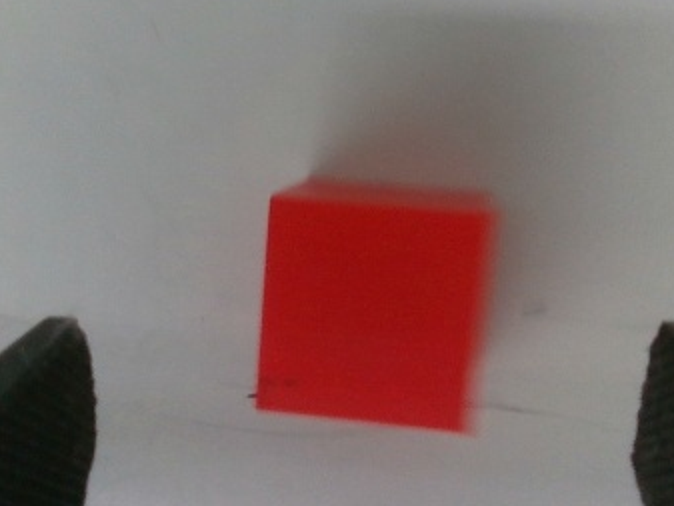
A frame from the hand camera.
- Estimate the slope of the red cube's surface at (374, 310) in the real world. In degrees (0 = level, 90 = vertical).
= 1°
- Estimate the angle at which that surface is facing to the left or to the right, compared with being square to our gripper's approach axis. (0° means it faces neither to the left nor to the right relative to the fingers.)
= 9° left
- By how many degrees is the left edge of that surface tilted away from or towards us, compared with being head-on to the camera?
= 5° away
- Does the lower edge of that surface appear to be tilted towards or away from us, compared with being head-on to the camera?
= away
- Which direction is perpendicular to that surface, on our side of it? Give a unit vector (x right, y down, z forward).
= (-0.13, 0.19, -0.97)
